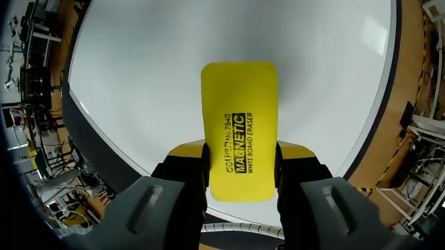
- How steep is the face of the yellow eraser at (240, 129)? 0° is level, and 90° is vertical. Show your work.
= Normal (right, down, forward): (-0.13, 0.24, -0.96)
Up: (-0.19, 0.29, -0.94)
Result: 5°
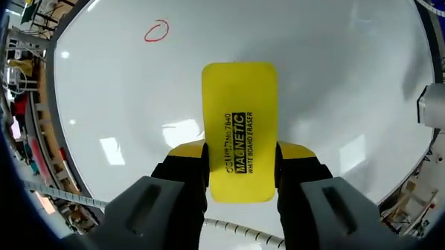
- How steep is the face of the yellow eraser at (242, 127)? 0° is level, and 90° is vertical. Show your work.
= Normal (right, down, forward): (-0.11, 0.13, -0.99)
Up: (-0.15, 0.26, -0.95)
Result: 8°
